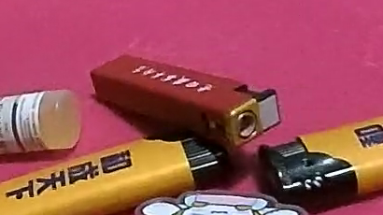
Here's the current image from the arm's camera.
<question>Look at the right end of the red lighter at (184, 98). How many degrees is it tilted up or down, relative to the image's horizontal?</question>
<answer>16° down</answer>
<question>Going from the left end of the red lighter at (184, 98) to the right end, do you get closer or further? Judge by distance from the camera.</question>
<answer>Closer</answer>
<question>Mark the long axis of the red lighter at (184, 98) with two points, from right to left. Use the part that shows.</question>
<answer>(277, 125) and (91, 73)</answer>
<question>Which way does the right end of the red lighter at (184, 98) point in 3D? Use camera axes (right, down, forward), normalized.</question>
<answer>x=0.63, y=0.19, z=-0.75</answer>
